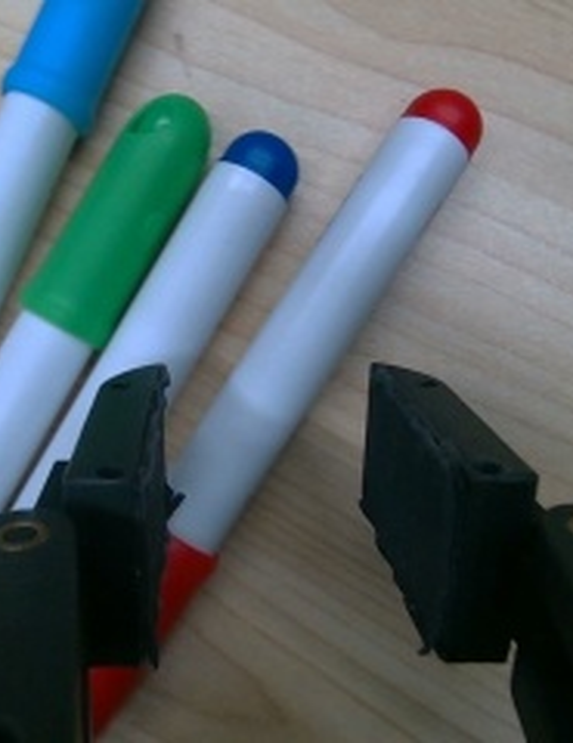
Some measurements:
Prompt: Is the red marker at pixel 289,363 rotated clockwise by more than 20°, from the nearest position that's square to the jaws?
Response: Yes

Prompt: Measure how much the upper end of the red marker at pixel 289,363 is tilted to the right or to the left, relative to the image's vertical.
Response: To the right by 31°

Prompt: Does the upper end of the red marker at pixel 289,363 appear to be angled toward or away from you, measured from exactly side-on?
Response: Away from me

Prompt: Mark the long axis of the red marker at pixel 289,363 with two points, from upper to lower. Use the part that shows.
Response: 452,90 and 135,621

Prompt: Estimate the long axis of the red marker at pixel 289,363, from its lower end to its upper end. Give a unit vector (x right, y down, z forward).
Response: [0.50, -0.85, 0.13]

